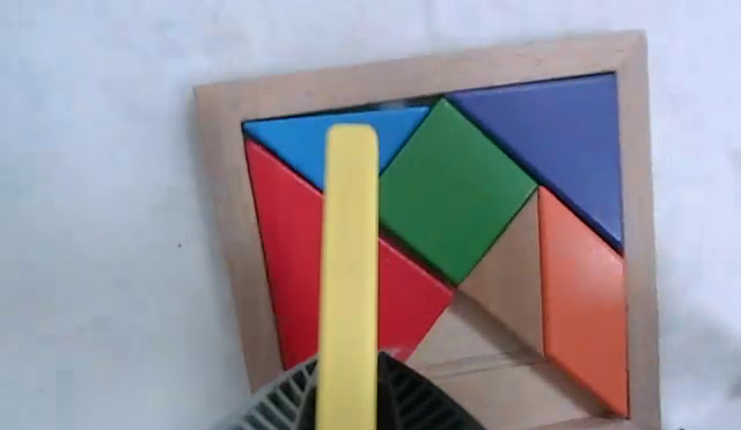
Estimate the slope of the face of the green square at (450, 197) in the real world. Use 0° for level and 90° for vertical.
1°.
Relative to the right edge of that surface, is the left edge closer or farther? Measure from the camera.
Closer.
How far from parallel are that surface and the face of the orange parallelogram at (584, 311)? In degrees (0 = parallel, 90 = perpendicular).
1°.
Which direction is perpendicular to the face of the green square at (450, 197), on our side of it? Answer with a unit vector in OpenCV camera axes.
x=0.10, y=0.13, z=-0.99
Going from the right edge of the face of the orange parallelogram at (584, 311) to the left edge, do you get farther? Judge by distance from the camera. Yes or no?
No.
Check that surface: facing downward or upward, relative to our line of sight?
Downward.
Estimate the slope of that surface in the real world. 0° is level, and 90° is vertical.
1°.
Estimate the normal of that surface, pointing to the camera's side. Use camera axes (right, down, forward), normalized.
x=0.11, y=0.13, z=-0.99
